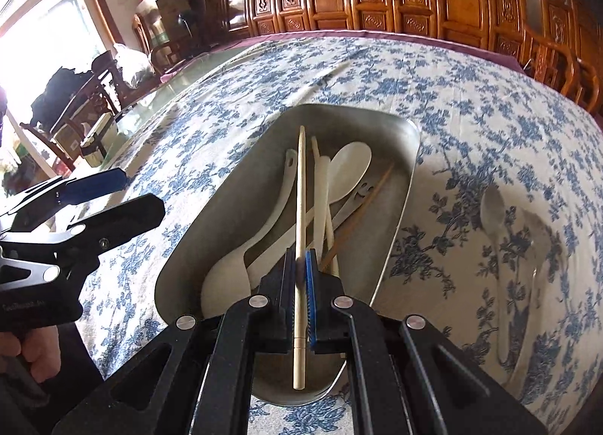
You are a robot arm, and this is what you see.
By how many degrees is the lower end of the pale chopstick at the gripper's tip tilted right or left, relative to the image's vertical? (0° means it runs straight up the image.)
0 deg

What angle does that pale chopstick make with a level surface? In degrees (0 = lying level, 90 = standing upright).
1 deg

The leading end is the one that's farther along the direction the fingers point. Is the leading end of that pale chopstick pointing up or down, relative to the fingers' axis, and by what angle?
39 deg up

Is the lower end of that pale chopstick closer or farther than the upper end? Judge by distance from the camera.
Closer

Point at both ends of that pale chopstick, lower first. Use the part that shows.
[300, 389] and [301, 125]

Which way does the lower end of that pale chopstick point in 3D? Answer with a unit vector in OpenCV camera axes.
(0.00, 0.85, -0.53)

